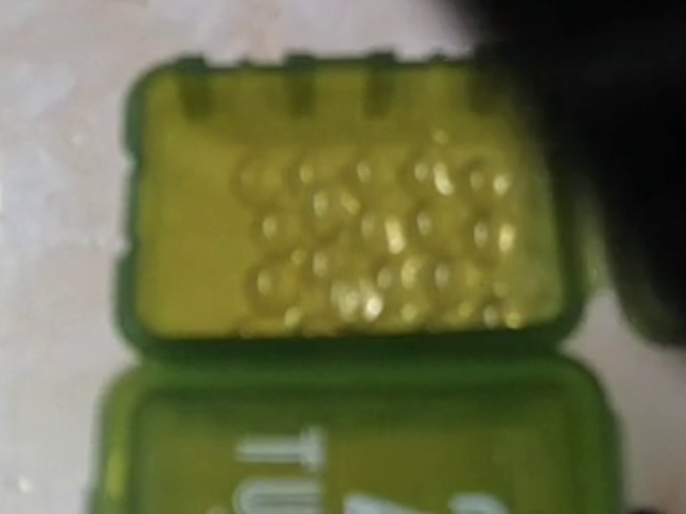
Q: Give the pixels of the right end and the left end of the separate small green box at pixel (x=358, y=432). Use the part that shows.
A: (x=619, y=426) and (x=98, y=426)
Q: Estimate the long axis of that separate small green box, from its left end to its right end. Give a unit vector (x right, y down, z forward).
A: [1.00, 0.01, 0.02]
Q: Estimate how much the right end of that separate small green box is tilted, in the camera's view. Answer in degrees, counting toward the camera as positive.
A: -2
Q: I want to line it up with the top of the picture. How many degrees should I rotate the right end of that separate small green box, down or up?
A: 0°
